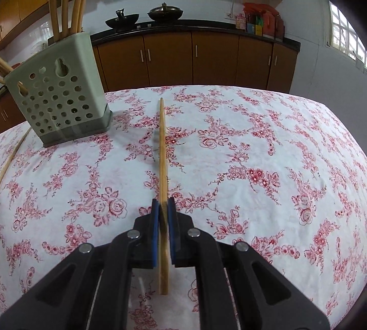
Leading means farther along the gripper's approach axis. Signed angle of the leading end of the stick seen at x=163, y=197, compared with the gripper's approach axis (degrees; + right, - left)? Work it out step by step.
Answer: Ends: upper x=162, y=97; lower x=164, y=295
Axis, lower to upper (right, down, forward): (-0.09, -0.78, 0.62)
Fingers: (-0.13, -0.25, 0.96)
Result: -1
